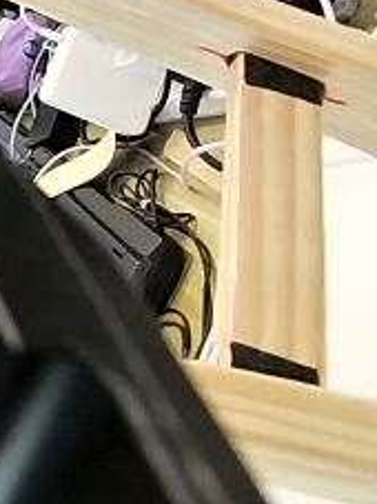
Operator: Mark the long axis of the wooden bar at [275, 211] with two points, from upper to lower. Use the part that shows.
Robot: [274, 57] and [274, 374]
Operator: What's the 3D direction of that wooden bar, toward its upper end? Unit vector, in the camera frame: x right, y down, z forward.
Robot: x=0.12, y=-0.95, z=0.30
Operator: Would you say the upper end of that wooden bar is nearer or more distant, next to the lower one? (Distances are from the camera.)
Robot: More distant.
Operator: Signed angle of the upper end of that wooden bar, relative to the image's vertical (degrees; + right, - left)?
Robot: 0
